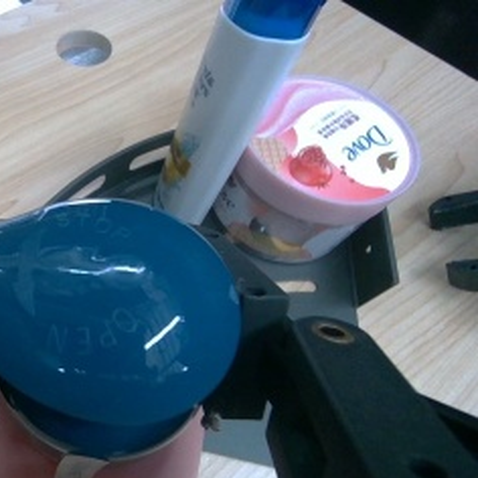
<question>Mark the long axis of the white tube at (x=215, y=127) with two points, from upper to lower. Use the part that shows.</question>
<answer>(x=260, y=21) and (x=176, y=218)</answer>
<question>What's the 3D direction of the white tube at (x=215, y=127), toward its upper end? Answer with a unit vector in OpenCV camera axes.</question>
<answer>[0.33, -0.52, -0.79]</answer>
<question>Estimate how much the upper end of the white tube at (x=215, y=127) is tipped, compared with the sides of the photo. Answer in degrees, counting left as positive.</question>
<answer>-23</answer>
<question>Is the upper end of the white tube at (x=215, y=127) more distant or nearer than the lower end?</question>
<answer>nearer</answer>
